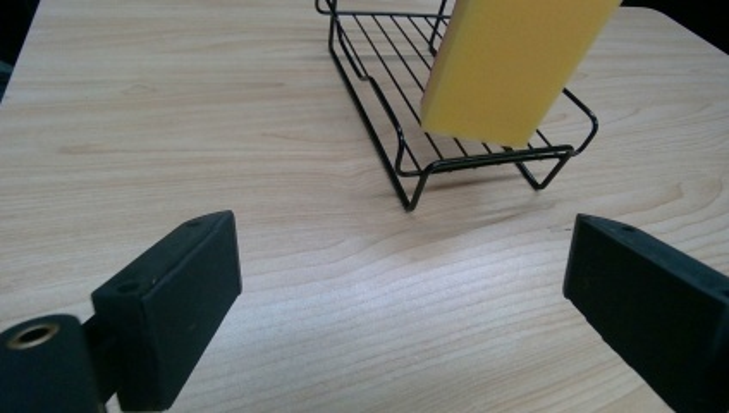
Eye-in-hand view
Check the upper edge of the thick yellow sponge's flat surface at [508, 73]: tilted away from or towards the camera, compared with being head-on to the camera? towards
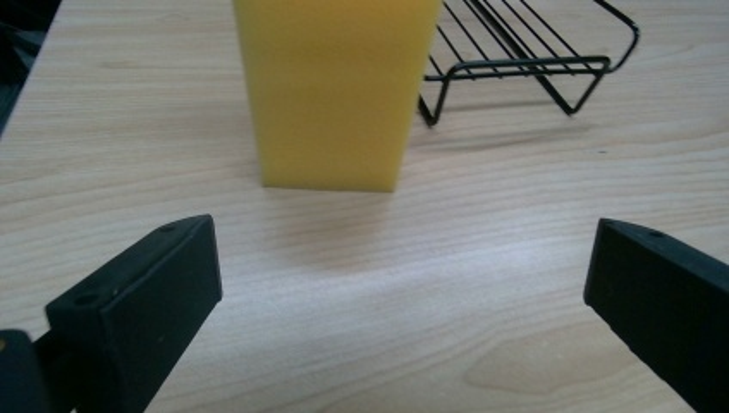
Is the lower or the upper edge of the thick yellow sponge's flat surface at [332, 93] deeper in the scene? lower
